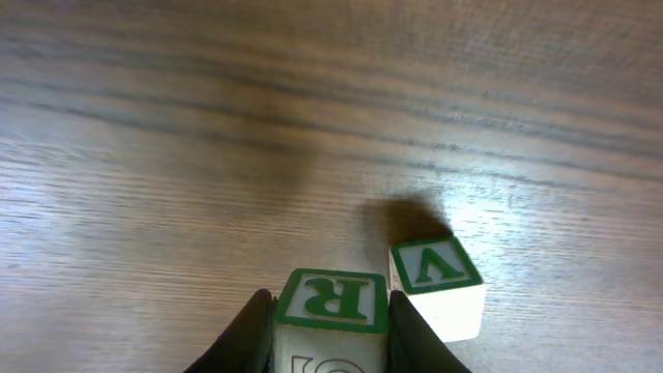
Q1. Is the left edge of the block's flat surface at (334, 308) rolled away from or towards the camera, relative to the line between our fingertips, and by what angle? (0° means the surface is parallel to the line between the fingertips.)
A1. 1 degree away

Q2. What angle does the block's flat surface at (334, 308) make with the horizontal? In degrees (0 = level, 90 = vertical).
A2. 82 degrees

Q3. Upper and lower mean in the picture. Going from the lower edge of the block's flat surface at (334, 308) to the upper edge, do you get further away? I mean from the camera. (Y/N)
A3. Y

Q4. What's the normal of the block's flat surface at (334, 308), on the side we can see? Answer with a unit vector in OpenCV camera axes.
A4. [-0.01, -0.94, -0.35]

